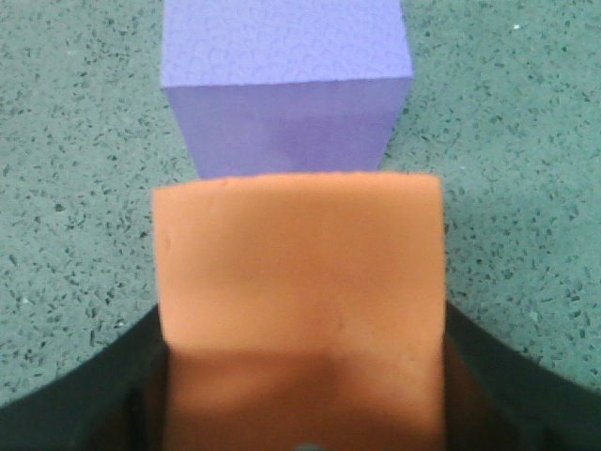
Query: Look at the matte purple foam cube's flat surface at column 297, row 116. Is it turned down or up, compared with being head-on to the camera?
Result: down
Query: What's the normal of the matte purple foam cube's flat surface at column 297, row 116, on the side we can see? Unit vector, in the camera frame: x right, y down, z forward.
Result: [0.05, 0.94, -0.34]
